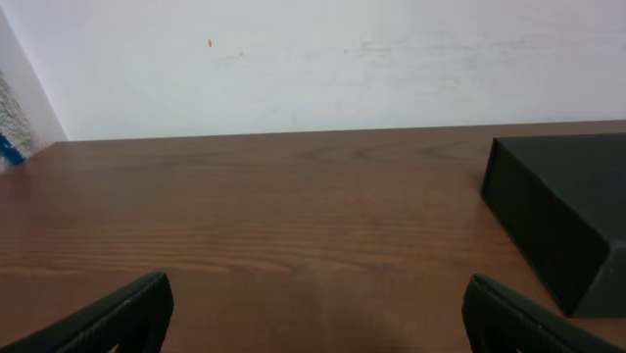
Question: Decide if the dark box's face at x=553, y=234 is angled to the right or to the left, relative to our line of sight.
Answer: left

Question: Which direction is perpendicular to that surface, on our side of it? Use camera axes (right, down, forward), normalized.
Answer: x=-1.00, y=0.06, z=0.06

